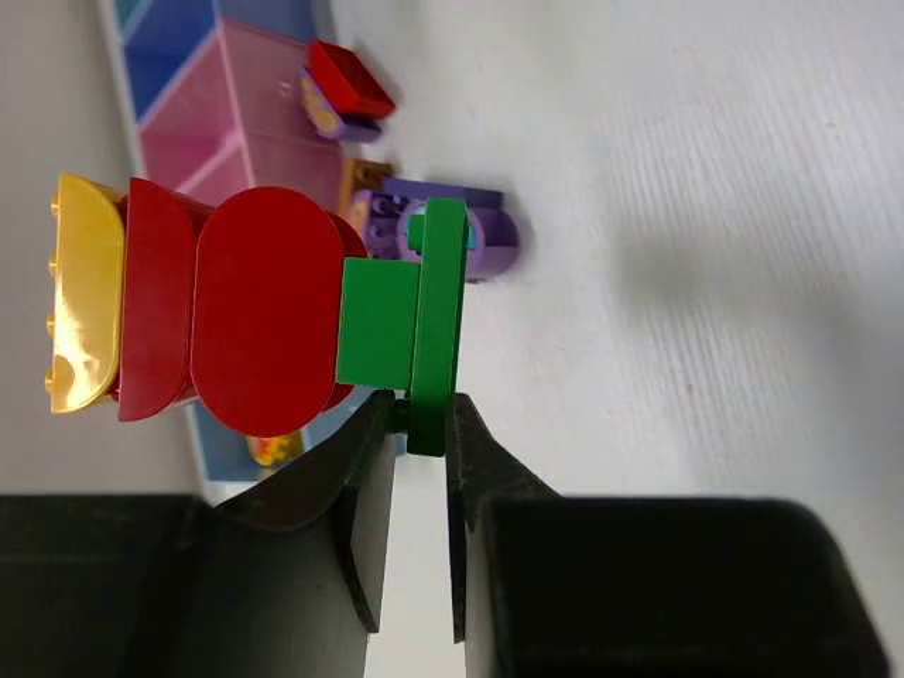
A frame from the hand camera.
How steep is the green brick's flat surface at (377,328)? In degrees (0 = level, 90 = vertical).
43 degrees
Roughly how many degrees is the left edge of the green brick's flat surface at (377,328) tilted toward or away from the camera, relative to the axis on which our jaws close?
toward by 1 degree
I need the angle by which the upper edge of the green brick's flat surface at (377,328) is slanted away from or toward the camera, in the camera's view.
toward by 1 degree
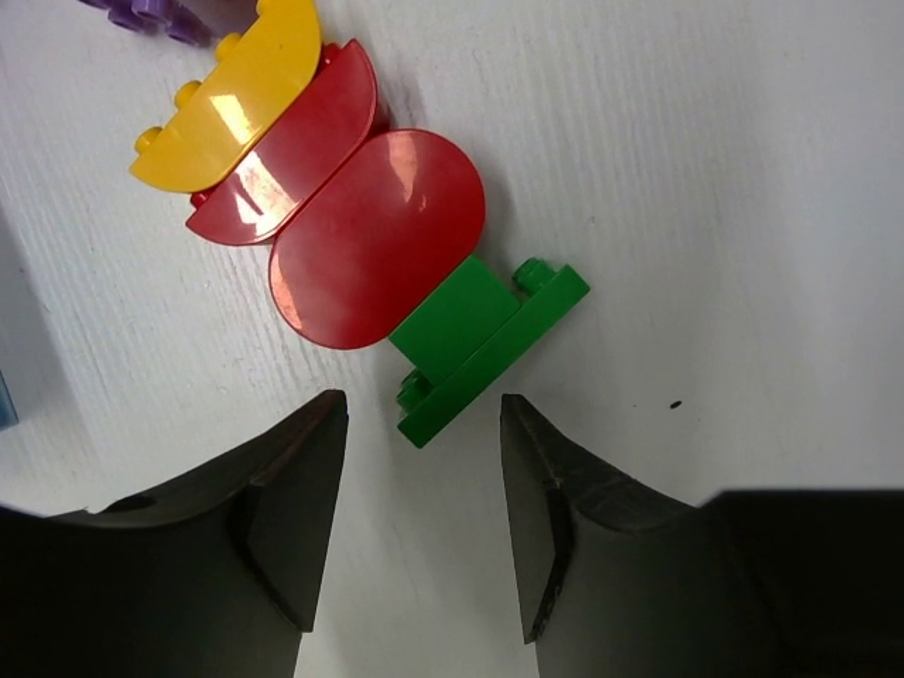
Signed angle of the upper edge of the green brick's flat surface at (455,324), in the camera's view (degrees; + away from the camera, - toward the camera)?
-9
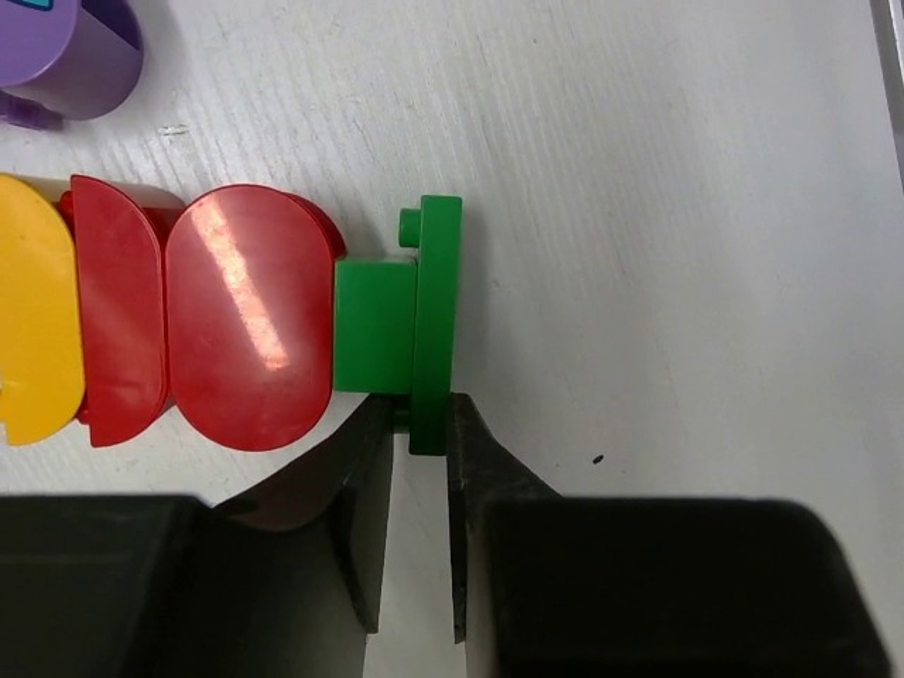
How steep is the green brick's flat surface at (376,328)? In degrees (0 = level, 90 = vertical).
3 degrees
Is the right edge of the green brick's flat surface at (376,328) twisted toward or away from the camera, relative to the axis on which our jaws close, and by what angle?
away by 9 degrees
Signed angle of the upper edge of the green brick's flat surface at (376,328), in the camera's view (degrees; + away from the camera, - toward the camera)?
-10
